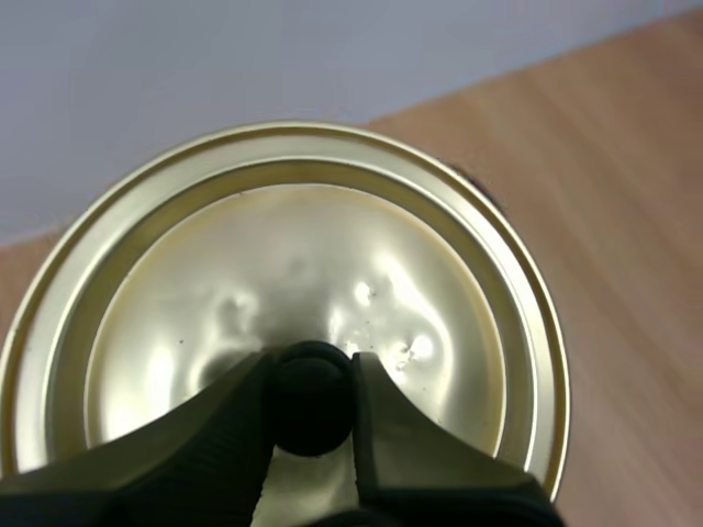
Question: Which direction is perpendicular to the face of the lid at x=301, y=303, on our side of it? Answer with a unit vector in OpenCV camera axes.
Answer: [0.08, -0.17, -0.98]

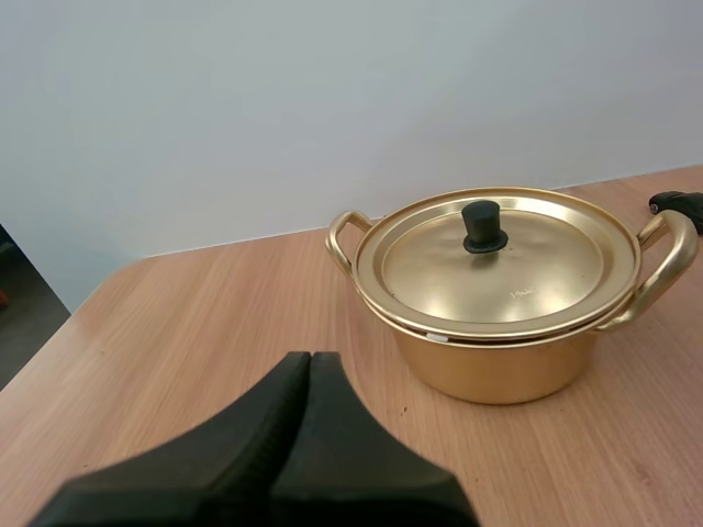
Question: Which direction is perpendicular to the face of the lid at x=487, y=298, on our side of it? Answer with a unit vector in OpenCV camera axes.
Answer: [-0.19, -0.83, -0.52]

